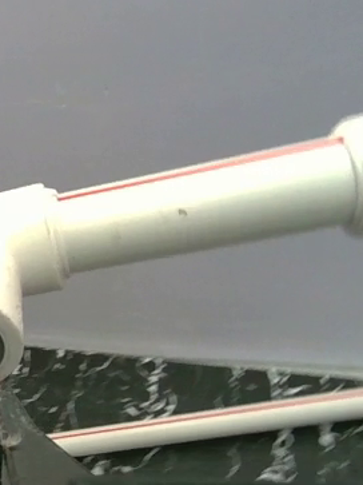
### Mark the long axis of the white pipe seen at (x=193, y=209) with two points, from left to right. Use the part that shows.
(x=57, y=239) and (x=354, y=174)

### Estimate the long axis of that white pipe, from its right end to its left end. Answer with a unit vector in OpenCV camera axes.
(-0.97, 0.19, -0.13)

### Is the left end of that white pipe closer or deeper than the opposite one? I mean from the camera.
Closer

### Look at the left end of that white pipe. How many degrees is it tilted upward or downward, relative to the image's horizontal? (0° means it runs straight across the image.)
12° downward

